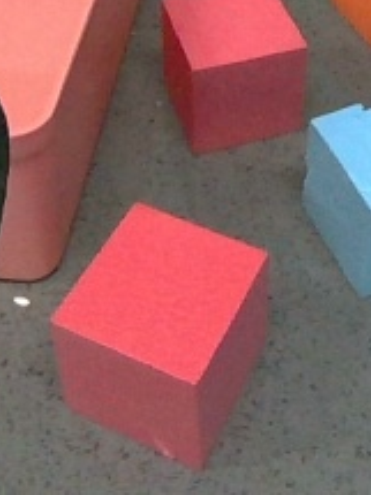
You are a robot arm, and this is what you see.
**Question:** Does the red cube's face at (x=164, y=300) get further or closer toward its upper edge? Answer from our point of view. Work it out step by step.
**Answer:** Normal (right, down, forward): x=-0.03, y=-0.60, z=-0.80
Result: Further.

